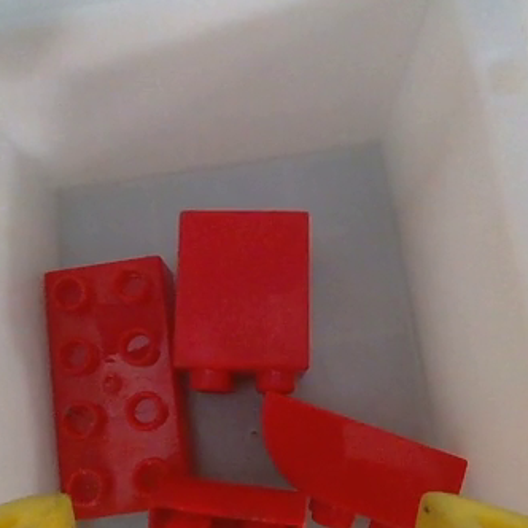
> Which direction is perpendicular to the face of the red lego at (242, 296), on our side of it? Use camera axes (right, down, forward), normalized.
x=-0.04, y=-0.23, z=-0.97
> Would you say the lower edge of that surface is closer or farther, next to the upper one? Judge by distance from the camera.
closer
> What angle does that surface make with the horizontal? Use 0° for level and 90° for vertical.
2 degrees
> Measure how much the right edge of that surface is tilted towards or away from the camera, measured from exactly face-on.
towards by 4 degrees
